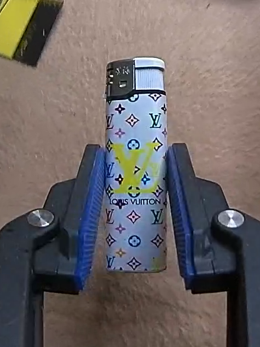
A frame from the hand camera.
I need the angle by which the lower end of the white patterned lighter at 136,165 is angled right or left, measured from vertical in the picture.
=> 0 degrees
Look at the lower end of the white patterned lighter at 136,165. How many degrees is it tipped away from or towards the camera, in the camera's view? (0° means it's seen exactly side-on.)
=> towards by 3 degrees
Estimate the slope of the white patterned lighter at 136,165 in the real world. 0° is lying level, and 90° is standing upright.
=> 4 degrees
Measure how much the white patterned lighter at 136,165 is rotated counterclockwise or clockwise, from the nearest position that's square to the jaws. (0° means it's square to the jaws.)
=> 0 degrees
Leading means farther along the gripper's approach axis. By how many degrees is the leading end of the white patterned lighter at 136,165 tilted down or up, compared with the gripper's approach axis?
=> up by 56 degrees
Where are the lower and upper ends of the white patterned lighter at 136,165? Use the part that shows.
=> 136,273 and 135,57
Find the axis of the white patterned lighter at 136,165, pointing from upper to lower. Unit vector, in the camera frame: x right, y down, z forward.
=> x=0.00, y=1.00, z=-0.03
